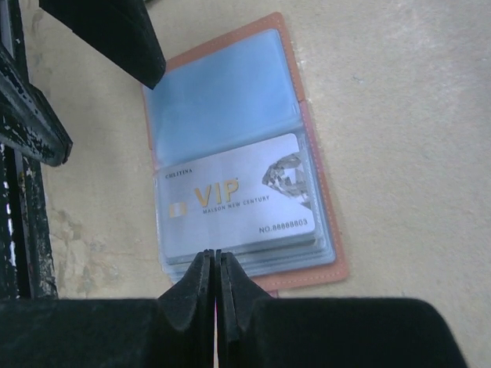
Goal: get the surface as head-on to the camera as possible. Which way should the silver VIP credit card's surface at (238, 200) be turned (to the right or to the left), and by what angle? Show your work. Normal (right, down, forward): (-0.31, -0.21, -0.93)
Result: turn it to the right by 19 degrees
